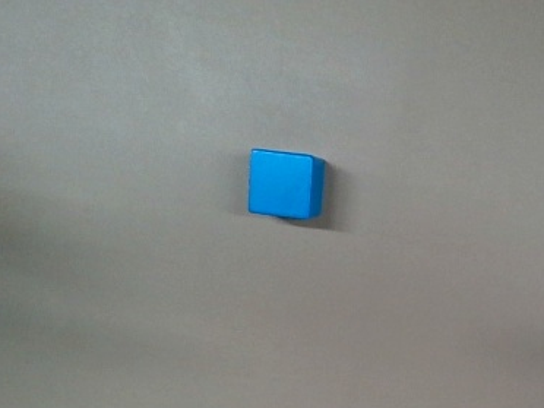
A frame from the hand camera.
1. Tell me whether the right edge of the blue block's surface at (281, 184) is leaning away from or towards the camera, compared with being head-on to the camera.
Towards the camera
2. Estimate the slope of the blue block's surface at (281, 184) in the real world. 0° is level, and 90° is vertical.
2 deg
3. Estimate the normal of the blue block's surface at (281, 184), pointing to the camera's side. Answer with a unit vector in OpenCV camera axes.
[-0.24, 0.02, -0.97]
